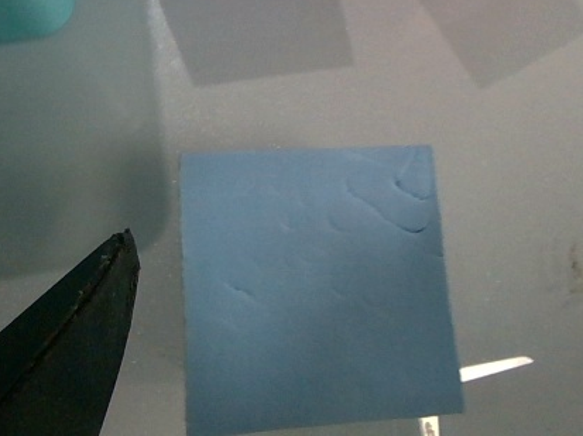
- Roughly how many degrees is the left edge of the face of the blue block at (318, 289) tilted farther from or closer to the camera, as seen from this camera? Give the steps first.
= Normal (right, down, forward): (0.09, -0.16, -0.98)
Result: 8° closer.
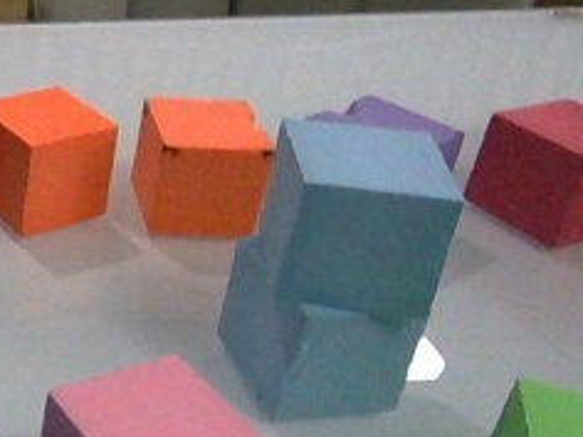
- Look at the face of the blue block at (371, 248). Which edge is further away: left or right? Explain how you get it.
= Normal (right, down, forward): (0.08, 0.53, -0.84)
Result: Right.
